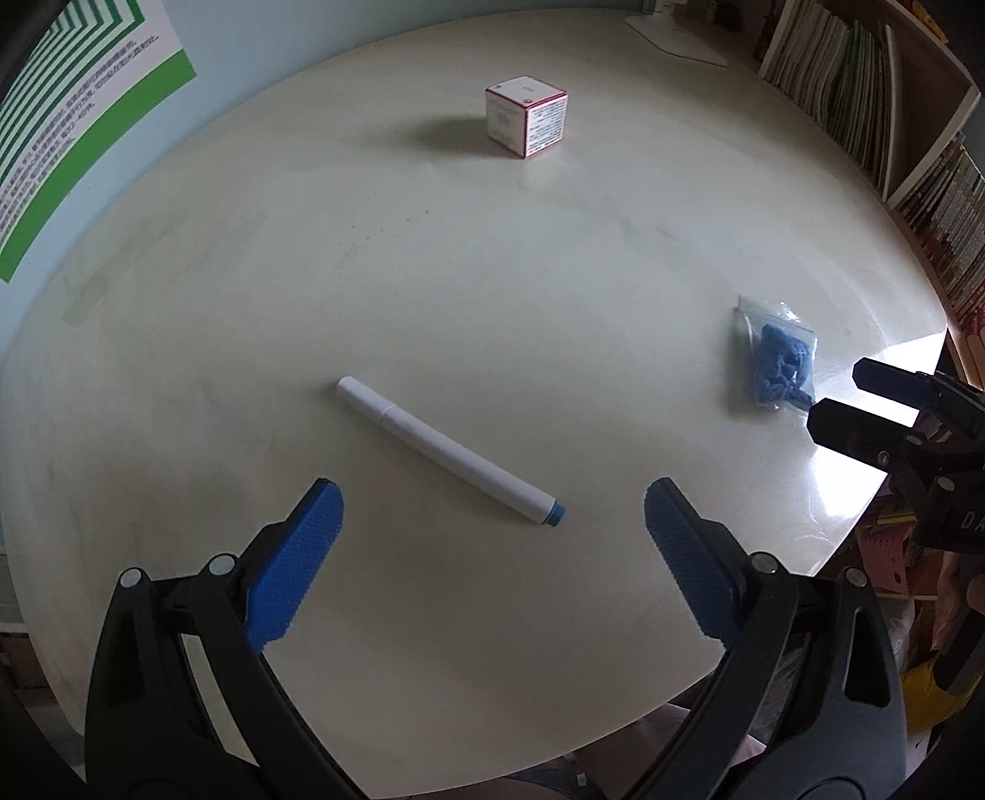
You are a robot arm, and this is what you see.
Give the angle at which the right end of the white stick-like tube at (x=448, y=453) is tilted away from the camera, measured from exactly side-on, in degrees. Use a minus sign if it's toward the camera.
-12
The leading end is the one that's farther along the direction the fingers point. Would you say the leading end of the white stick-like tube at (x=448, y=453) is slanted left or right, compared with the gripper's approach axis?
Left.
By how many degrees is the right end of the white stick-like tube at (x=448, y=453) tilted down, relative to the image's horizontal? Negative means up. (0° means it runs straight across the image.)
31
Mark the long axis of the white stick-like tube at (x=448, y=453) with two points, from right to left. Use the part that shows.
(x=561, y=518) and (x=338, y=383)
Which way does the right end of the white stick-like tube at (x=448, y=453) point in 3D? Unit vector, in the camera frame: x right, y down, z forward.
[0.86, 0.48, -0.16]
